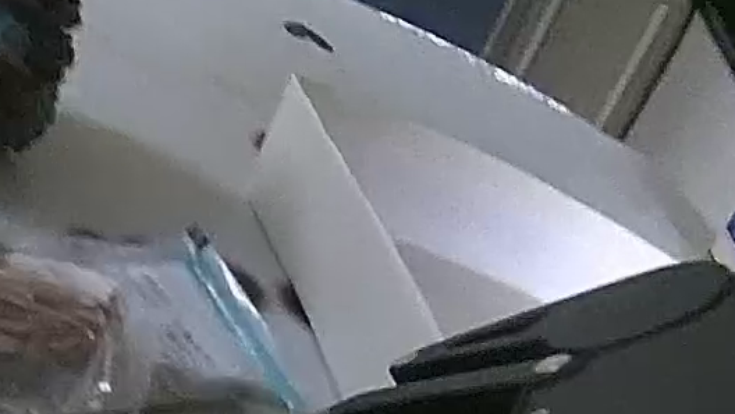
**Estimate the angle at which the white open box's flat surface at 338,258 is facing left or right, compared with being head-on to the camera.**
left by 61 degrees

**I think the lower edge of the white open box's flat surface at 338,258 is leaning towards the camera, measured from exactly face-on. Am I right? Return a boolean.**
true

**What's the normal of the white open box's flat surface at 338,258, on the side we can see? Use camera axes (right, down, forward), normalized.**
x=-0.85, y=-0.15, z=-0.50

